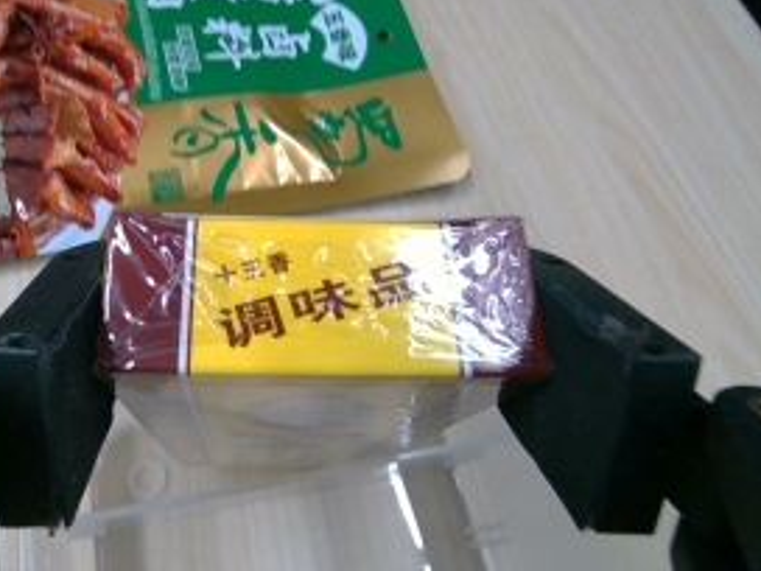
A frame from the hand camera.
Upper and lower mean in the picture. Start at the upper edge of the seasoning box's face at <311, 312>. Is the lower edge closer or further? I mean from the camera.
Closer
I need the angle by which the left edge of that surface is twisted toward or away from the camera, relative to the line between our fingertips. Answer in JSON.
{"direction": "toward", "degrees": 1}
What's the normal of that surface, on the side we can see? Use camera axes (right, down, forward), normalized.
x=0.23, y=-0.22, z=-0.95
